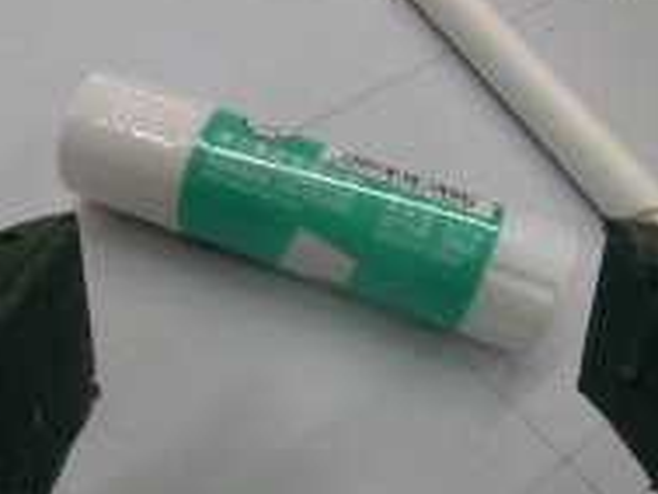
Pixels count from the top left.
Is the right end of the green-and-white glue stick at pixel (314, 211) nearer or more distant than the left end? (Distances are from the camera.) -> nearer
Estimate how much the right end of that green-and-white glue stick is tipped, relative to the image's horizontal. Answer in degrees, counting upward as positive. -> -20
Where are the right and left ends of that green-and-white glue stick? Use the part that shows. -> (561, 299) and (62, 123)
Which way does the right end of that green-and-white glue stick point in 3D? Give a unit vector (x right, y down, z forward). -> (0.93, 0.34, -0.11)
